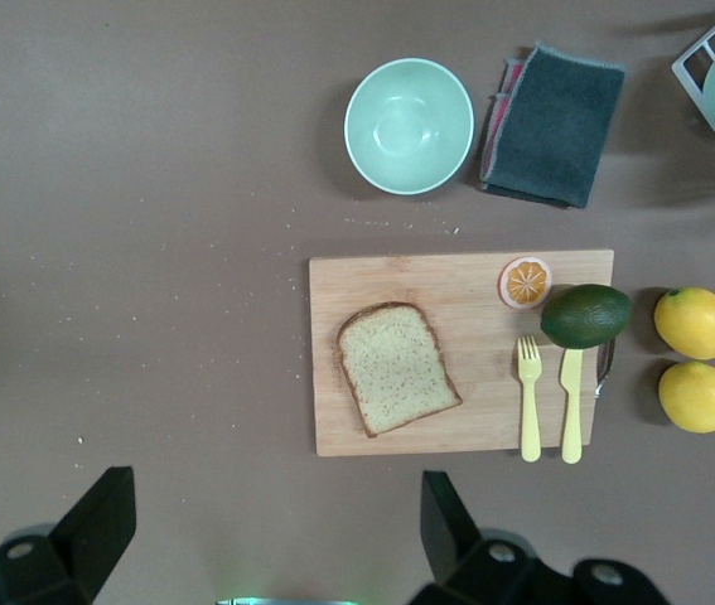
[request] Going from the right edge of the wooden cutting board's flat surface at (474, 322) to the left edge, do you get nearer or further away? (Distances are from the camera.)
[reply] nearer
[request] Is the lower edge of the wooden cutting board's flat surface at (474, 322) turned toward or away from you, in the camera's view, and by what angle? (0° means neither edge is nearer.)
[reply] 18° away from me
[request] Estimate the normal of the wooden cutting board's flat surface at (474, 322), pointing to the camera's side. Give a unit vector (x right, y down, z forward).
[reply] (0.09, 0.26, -0.96)
